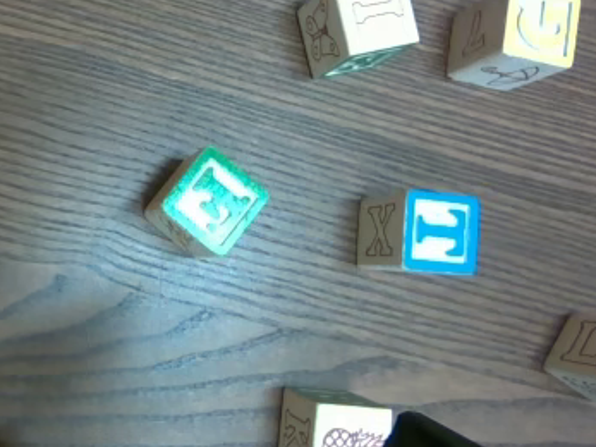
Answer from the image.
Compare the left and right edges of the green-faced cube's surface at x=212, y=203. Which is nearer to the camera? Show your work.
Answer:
Normal (right, down, forward): [0.42, -0.07, -0.91]
Result: The left edge.
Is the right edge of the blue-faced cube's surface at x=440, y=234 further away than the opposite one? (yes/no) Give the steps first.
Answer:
Normal (right, down, forward): [0.43, -0.09, -0.90]
Result: Yes.
